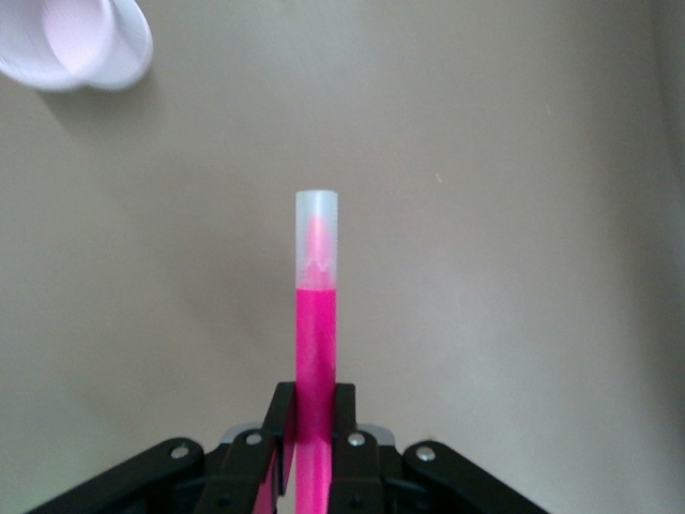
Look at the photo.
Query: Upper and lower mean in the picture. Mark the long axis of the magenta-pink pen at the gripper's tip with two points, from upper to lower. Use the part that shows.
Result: (318, 190) and (313, 513)
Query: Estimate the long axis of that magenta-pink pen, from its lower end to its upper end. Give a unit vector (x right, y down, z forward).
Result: (0.01, -0.99, 0.14)
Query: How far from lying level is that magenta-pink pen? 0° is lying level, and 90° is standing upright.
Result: 26°
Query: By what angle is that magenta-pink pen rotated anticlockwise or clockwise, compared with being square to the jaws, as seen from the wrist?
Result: clockwise by 1°
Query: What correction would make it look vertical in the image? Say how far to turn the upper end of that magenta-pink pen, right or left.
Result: turn it left by 1°
